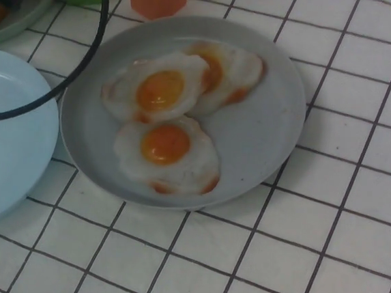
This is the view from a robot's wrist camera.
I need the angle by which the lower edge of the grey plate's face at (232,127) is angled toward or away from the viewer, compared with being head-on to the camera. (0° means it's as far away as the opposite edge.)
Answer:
toward by 34°
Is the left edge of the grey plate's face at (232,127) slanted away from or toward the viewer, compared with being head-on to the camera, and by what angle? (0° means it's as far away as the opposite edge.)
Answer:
toward by 4°
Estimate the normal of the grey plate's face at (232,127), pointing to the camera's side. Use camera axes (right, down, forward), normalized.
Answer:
[0.01, -0.54, -0.84]
